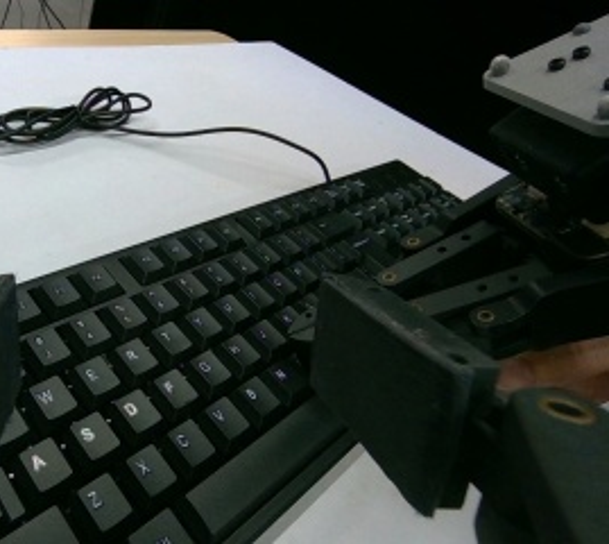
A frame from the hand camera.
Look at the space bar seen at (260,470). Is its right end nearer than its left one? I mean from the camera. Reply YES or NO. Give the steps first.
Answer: Ends: right (329,411); left (189,530)
Axis, left to right (right, down, forward): x=0.52, y=-0.28, z=0.80
Result: NO
